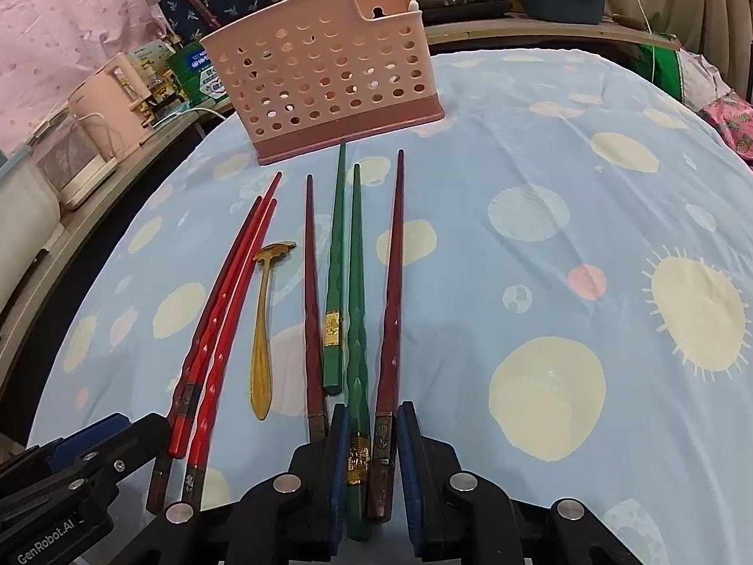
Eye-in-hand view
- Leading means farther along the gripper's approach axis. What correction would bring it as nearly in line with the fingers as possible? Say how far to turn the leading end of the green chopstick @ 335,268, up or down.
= turn it down by 38 degrees
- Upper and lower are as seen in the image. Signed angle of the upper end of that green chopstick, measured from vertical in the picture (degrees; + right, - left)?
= 3
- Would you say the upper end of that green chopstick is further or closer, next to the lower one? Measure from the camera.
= further
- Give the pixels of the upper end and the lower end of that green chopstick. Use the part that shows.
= 343,142 and 331,395
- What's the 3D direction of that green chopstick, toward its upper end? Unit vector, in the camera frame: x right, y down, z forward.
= (-0.05, -0.71, 0.70)
